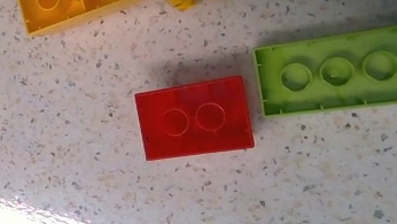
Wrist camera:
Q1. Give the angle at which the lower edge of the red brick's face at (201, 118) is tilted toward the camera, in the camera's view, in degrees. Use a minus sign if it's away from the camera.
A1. -5

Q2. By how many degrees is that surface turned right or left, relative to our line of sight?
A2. left by 8 degrees

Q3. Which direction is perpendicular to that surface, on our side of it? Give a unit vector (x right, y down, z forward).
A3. (-0.14, 0.08, -0.99)

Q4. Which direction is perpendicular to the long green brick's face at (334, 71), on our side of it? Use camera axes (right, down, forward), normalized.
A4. (-0.12, 0.04, -0.99)

